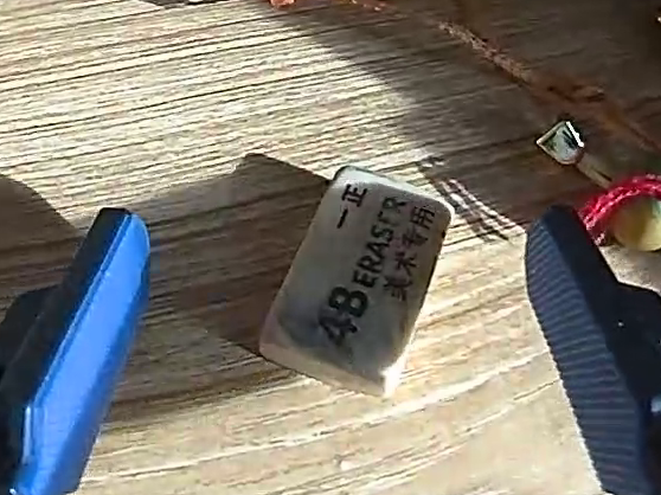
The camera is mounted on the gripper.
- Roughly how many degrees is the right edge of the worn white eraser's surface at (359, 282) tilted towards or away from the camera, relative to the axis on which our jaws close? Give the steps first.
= Normal (right, down, forward): x=0.03, y=-0.47, z=-0.88
Line between the fingertips: x=1.00, y=0.00, z=0.00
Result: 1 deg away
